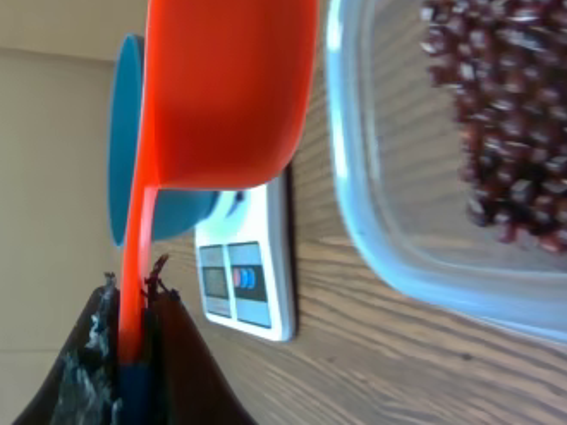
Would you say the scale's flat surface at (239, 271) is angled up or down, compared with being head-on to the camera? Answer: Down
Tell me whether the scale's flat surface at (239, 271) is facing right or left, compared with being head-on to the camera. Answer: Left
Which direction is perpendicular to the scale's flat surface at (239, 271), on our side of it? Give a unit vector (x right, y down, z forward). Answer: x=-0.89, y=0.09, z=-0.44
